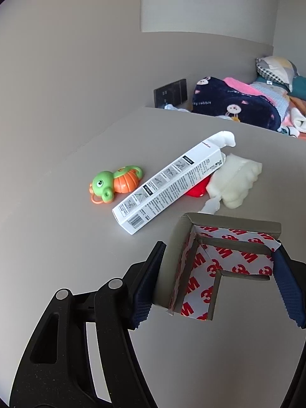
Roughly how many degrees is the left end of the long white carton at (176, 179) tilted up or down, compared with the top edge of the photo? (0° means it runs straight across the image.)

down by 39°

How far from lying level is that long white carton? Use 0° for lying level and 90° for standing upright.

16°

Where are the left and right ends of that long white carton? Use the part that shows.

(121, 226) and (234, 136)

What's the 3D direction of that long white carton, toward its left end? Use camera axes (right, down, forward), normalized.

x=-0.77, y=0.64, z=-0.01

